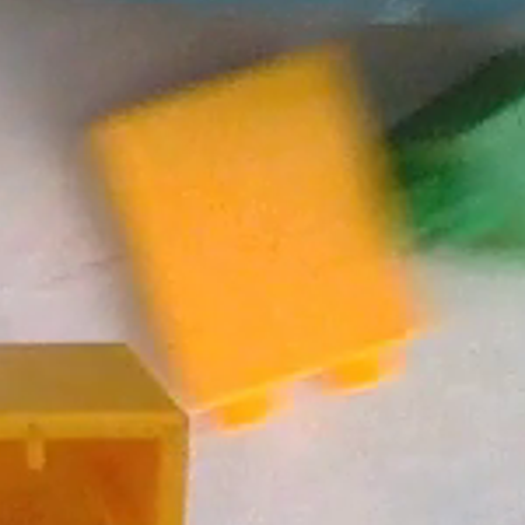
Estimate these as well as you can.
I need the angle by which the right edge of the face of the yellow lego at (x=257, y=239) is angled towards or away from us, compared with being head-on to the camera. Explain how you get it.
Normal (right, down, forward): x=0.29, y=0.02, z=-0.96
Result: away by 17°
